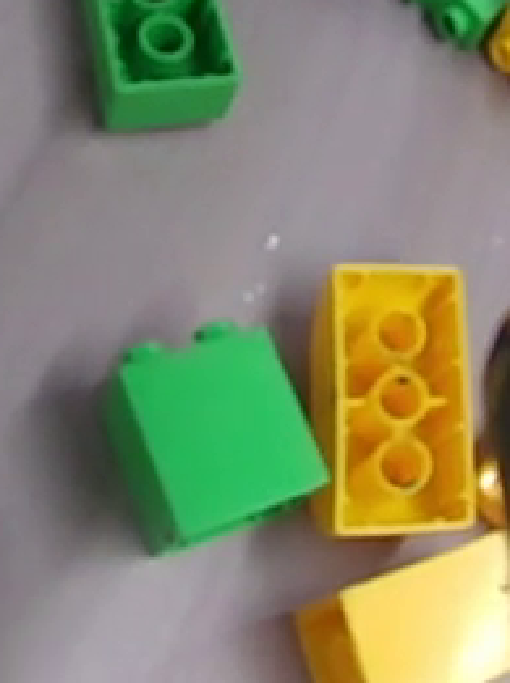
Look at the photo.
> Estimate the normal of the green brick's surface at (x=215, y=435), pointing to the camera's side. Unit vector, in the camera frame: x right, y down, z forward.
(0.22, -0.32, -0.92)
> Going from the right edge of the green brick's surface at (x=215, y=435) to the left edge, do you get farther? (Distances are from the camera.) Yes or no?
No
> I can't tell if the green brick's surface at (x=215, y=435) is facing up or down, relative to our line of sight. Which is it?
Up
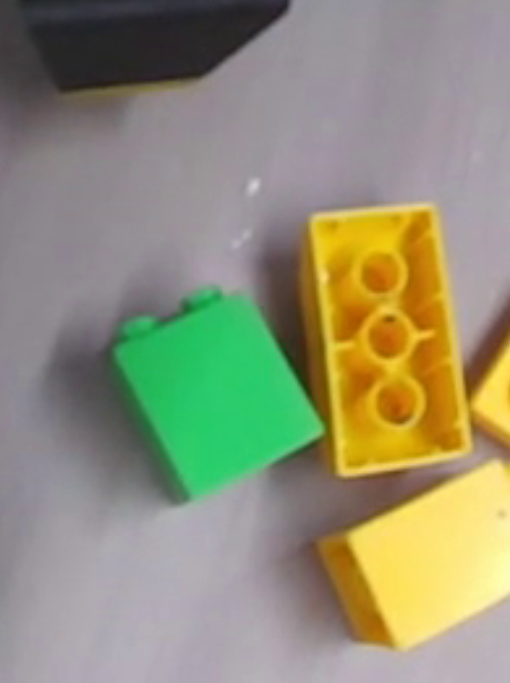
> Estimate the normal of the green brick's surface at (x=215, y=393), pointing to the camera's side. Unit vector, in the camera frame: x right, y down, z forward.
(0.14, -0.17, -0.98)
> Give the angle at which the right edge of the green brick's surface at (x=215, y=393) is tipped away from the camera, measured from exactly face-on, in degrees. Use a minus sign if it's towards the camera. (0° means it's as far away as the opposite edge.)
6
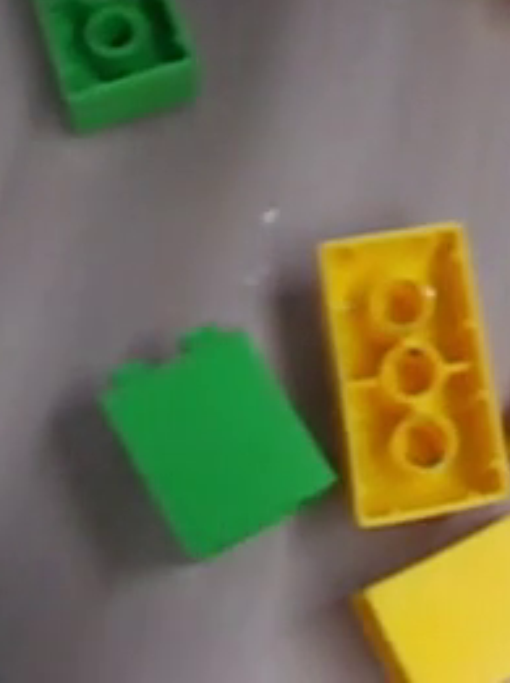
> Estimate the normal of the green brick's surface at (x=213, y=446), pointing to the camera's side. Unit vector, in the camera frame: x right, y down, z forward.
(-0.01, -0.23, -0.97)
